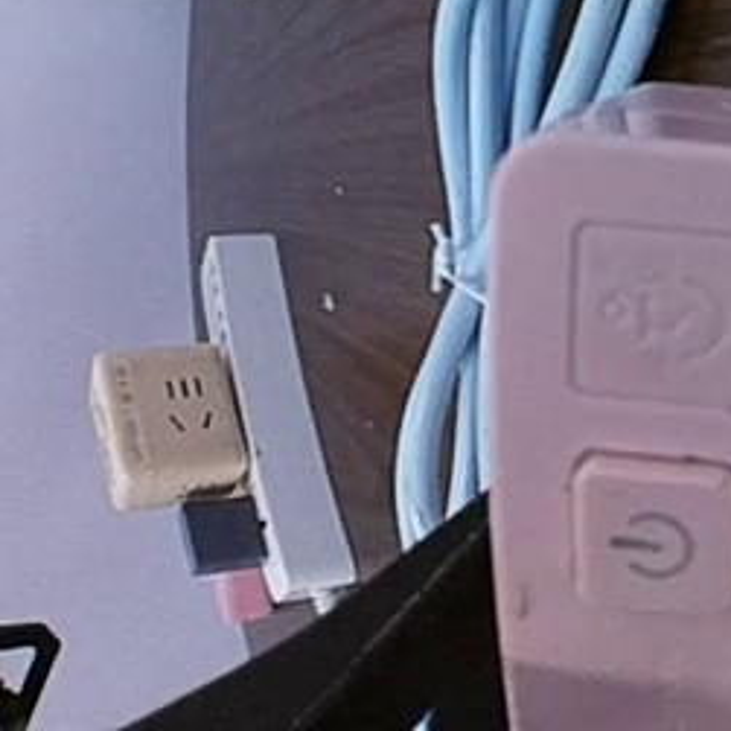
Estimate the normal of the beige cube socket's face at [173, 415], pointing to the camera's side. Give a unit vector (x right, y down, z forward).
x=0.32, y=-0.37, z=-0.87

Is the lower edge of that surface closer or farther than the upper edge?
closer

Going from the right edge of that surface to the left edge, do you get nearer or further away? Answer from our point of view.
nearer

